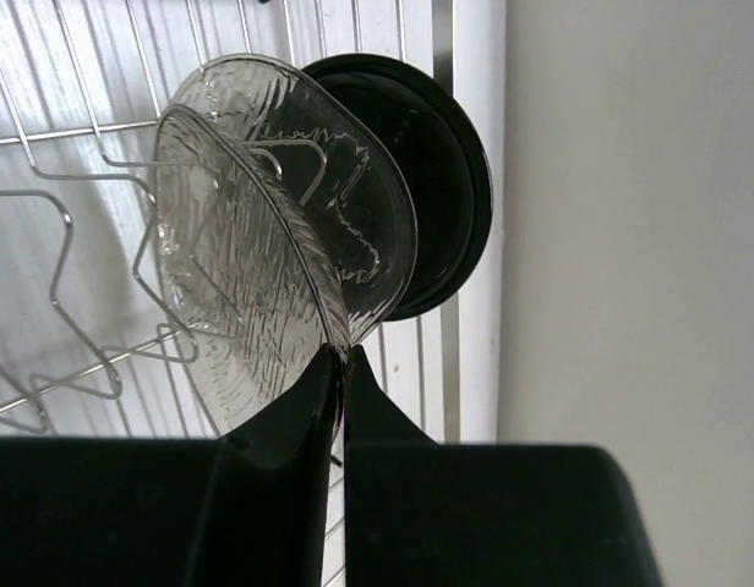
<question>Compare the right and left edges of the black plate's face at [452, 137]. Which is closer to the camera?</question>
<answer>right</answer>
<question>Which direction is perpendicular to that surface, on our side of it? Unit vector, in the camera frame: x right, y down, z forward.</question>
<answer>[-0.28, 0.38, -0.88]</answer>
